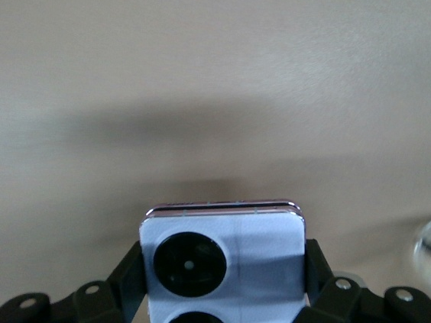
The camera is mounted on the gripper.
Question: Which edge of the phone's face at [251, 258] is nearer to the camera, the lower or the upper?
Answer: Upper.

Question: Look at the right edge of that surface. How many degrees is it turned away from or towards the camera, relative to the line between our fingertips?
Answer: 0°.

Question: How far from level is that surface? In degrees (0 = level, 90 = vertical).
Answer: 1°.

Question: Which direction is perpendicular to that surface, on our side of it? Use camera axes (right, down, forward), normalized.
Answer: (-0.09, 0.18, -0.98)

